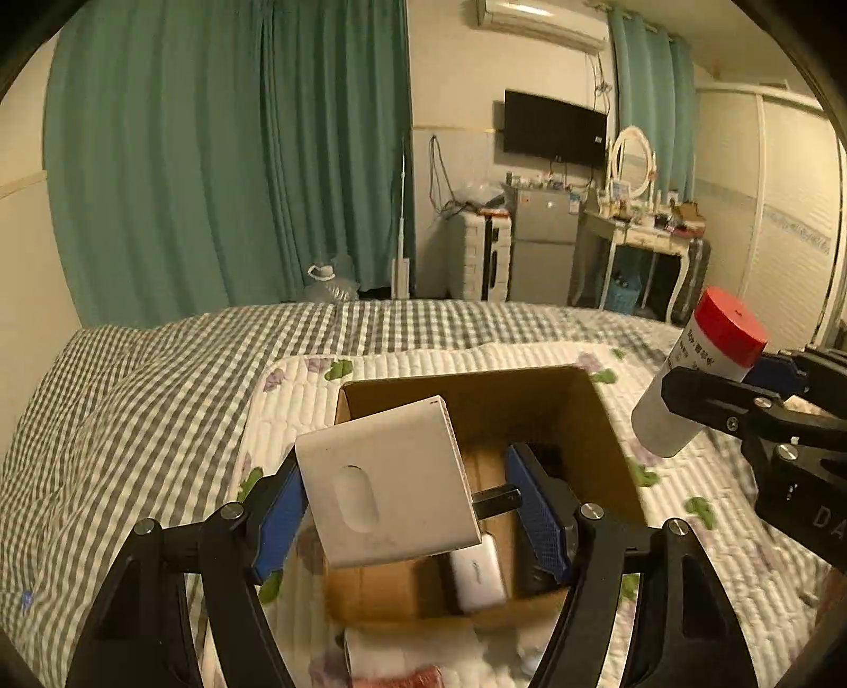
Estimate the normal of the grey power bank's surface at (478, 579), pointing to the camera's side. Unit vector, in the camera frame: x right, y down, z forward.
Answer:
x=0.08, y=-0.76, z=-0.64
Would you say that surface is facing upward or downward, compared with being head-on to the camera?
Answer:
upward
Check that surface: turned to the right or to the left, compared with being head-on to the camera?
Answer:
to the right
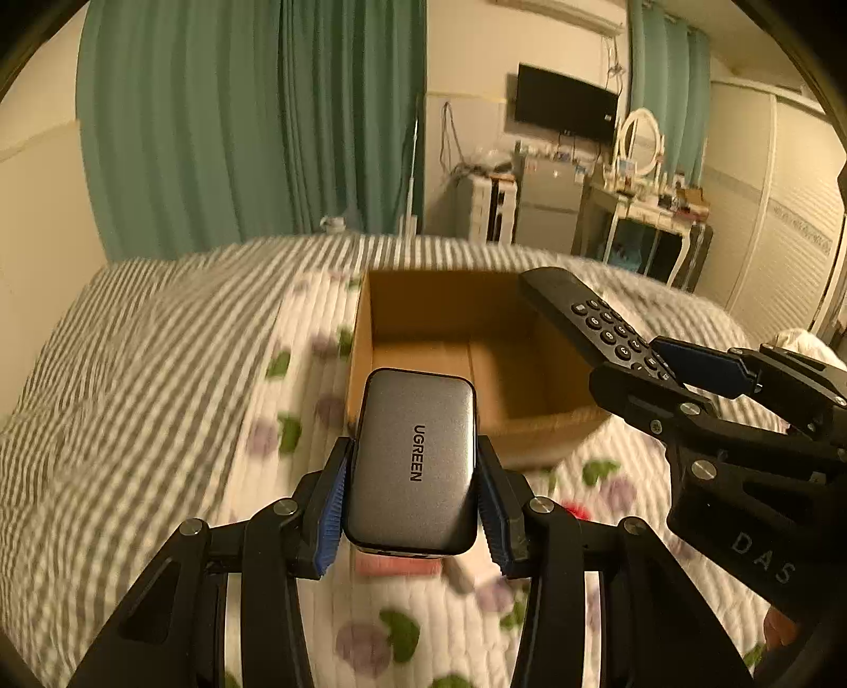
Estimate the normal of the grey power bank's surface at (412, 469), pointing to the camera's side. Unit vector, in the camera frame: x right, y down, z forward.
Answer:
x=0.11, y=-0.63, z=-0.77
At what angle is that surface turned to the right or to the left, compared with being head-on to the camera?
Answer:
5 degrees to the right
